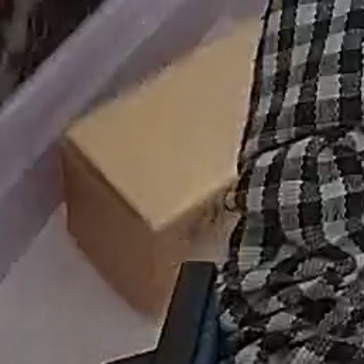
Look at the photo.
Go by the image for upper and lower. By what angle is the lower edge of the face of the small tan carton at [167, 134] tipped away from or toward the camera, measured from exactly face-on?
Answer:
36 deg toward the camera
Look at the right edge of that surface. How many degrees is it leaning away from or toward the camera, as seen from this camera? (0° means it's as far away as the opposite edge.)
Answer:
6 deg away from the camera
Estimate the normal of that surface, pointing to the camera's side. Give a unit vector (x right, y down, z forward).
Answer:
x=0.09, y=-0.54, z=-0.84
